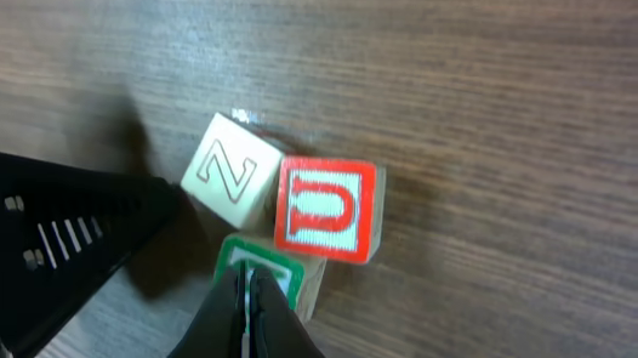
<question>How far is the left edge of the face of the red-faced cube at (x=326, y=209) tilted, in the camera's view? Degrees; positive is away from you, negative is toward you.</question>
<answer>15</answer>
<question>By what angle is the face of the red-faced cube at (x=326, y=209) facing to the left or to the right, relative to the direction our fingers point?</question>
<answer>29 degrees left</answer>
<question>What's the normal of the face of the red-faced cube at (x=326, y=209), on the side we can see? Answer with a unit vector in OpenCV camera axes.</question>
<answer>x=-0.27, y=0.06, z=-0.96</answer>
